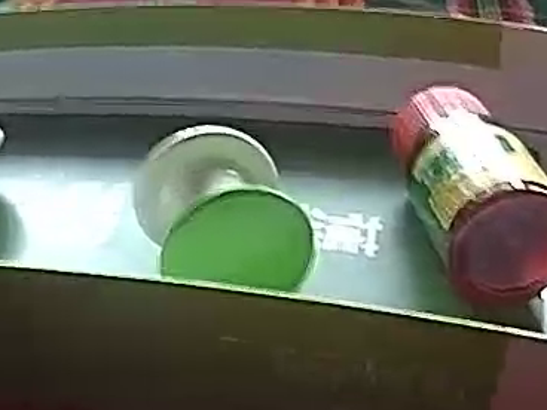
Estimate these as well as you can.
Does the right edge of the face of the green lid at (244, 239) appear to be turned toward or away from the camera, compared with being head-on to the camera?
away
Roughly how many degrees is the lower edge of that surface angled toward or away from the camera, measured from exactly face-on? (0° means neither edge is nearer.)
29 degrees away
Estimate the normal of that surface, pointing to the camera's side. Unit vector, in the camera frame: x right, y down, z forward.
x=0.28, y=0.43, z=-0.86
